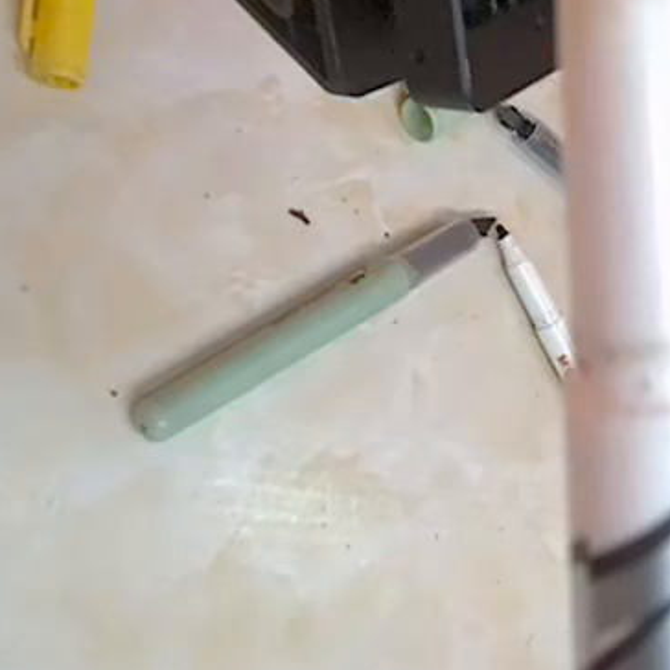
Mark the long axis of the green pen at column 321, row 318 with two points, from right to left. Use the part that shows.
column 492, row 216 and column 136, row 427

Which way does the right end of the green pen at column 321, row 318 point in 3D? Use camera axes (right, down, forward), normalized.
x=0.74, y=-0.43, z=0.51

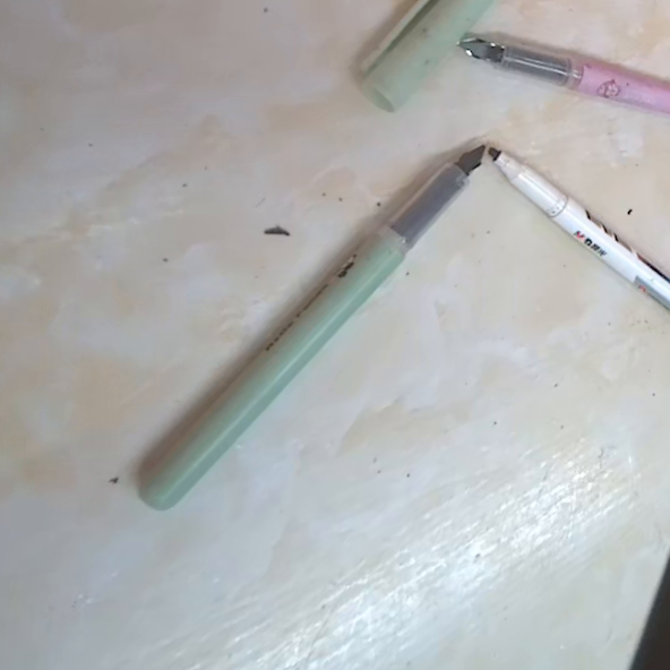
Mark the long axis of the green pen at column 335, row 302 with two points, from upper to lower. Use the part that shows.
column 483, row 146 and column 146, row 503

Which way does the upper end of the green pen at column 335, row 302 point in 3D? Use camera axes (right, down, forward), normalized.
x=0.66, y=-0.75, z=0.06

